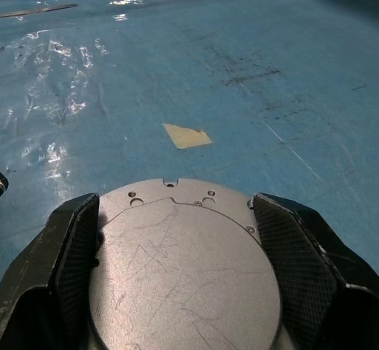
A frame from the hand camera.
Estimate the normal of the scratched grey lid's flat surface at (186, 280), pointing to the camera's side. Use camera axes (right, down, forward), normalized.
x=0.07, y=-0.72, z=-0.69
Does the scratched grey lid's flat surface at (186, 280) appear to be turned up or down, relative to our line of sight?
Up.
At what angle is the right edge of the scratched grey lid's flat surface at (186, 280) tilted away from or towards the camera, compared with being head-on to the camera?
5 degrees away.
